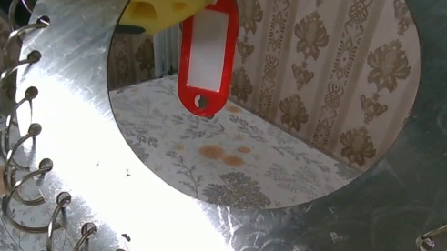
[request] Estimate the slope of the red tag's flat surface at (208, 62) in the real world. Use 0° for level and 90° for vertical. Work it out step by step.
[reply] Normal (right, down, forward): x=-0.11, y=0.24, z=-0.96
Up: x=0.08, y=-0.87, z=-0.48
Result: 76 deg.
